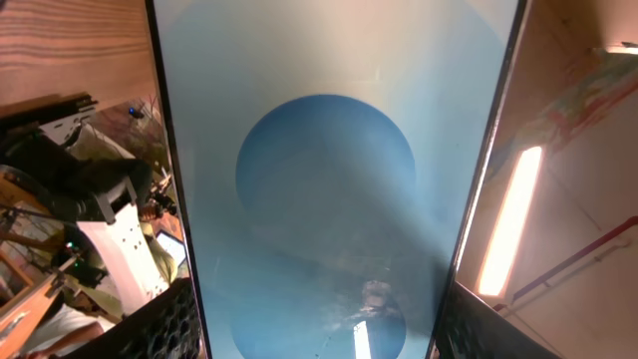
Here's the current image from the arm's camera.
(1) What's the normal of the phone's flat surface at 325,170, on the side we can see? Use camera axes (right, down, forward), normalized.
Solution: [-0.02, 0.40, -0.91]
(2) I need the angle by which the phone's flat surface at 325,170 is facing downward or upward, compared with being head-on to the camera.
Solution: 22 degrees down
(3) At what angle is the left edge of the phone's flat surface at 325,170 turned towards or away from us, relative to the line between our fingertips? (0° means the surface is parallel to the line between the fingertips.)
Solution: 1 degree away
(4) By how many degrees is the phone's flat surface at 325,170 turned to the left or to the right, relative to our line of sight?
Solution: 0 degrees
